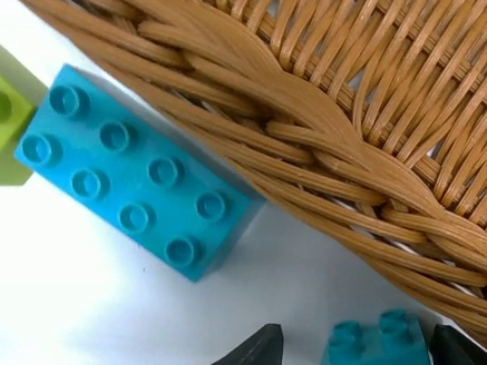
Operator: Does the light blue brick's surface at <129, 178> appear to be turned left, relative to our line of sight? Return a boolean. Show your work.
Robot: Normal (right, down, forward): [-0.24, -0.06, -0.97]
Result: True
